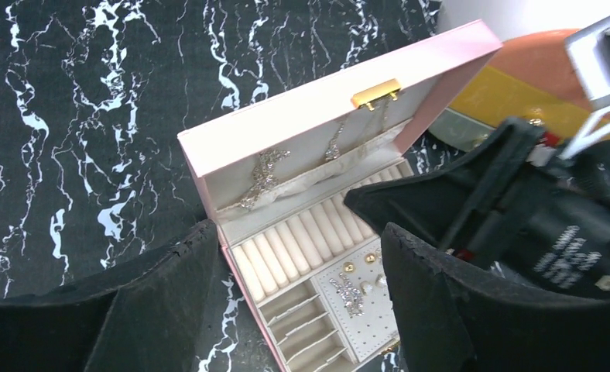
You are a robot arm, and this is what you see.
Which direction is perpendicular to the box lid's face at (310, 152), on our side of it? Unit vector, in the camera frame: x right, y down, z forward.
x=0.49, y=0.83, z=-0.27
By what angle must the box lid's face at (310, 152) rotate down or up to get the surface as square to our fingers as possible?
turn it 22 degrees up
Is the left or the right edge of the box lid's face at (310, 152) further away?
right
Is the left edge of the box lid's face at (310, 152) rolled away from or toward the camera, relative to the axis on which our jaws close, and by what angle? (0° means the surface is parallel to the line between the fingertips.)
29 degrees toward
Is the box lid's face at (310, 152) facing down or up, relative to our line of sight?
down
